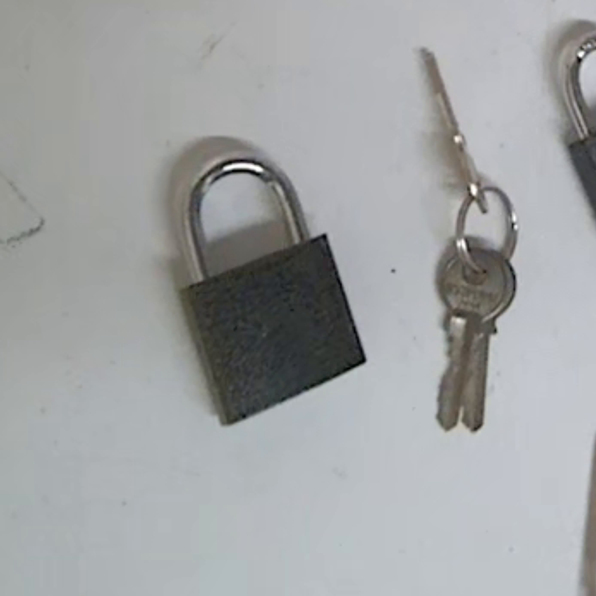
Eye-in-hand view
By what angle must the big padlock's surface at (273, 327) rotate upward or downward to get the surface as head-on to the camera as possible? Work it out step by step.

Normal (right, down, forward): (0.34, -0.08, -0.94)
Result: turn it 4 deg downward

